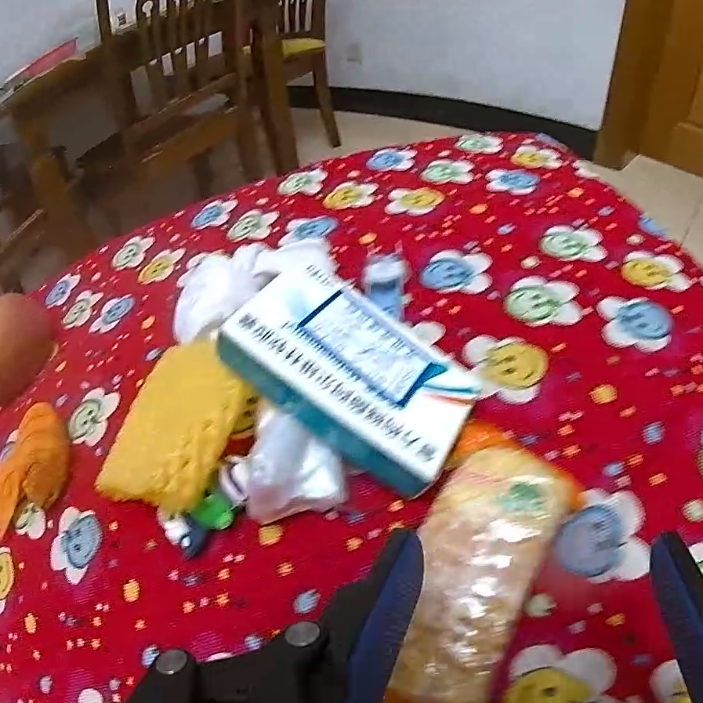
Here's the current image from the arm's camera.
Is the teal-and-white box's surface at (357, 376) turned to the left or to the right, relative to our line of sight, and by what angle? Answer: Right by 19°
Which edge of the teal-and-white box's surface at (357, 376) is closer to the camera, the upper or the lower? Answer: Lower
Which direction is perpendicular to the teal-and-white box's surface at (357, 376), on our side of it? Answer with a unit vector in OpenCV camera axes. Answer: [0.28, -0.55, -0.79]
